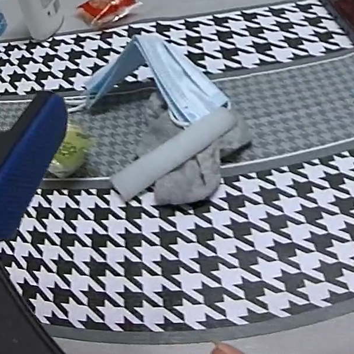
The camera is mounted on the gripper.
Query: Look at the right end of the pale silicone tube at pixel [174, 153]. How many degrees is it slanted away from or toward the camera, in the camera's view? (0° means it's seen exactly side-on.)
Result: 8° away
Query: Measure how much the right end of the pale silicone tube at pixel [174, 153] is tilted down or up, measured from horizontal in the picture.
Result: 35° up
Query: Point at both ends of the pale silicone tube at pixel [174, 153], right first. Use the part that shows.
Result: [231, 111] and [116, 191]
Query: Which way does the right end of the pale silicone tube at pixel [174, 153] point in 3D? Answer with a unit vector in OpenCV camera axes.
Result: [0.80, -0.59, 0.10]
